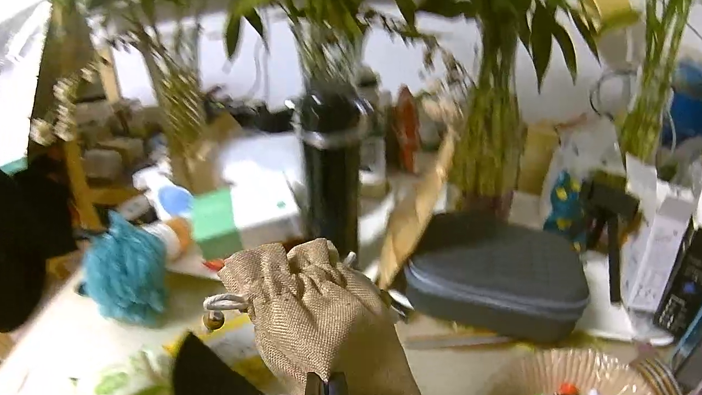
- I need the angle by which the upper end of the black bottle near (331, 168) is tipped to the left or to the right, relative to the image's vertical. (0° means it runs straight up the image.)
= 0°.
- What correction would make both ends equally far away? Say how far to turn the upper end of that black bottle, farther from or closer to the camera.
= Turn it 30° farther from the camera.
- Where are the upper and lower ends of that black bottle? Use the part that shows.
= (330, 81) and (331, 255)
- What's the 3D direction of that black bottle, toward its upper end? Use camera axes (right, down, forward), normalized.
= x=0.03, y=-0.84, z=-0.54
